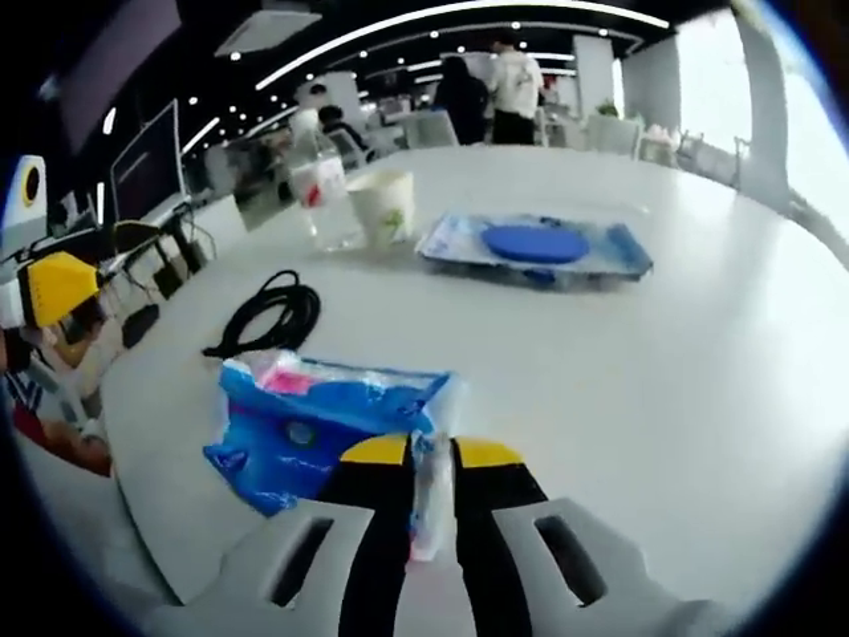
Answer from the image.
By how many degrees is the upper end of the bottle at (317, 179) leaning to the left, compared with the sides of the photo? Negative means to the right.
13
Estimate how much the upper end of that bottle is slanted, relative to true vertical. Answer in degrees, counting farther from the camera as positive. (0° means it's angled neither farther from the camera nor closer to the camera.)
9
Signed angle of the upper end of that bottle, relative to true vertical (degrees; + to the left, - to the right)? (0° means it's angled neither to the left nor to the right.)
-3
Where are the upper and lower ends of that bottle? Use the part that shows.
(303, 109) and (335, 250)
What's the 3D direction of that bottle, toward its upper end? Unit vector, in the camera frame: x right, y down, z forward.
[-0.16, -0.84, -0.52]
